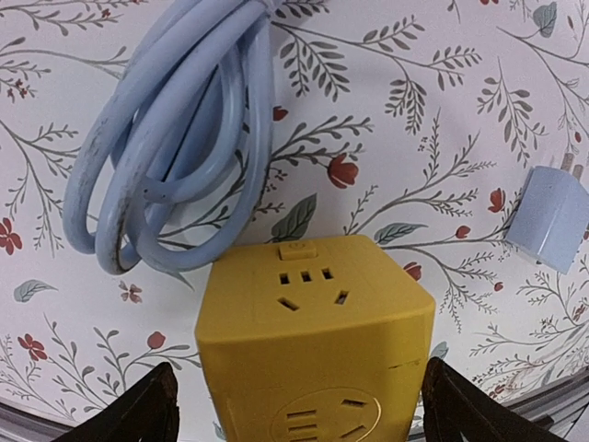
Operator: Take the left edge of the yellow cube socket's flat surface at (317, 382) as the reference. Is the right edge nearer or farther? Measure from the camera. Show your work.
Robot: Normal (right, down, forward): (0.12, 0.24, -0.96)
Result: Farther
